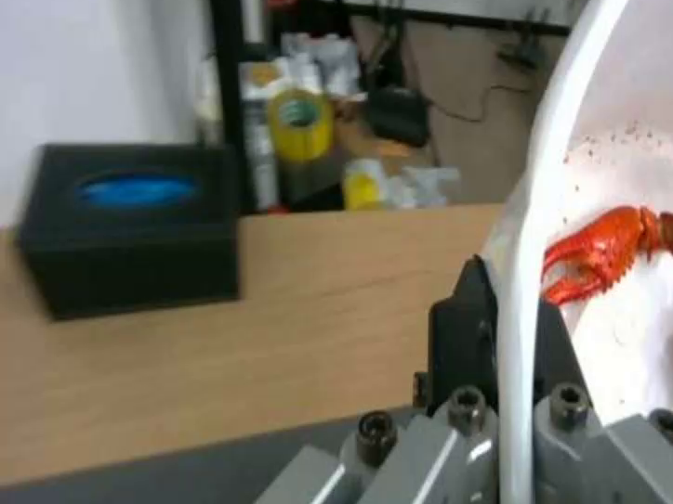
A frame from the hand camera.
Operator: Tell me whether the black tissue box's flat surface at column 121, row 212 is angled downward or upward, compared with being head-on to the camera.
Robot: upward
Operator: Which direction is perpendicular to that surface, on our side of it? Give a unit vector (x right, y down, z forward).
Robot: x=0.06, y=-0.70, z=-0.71
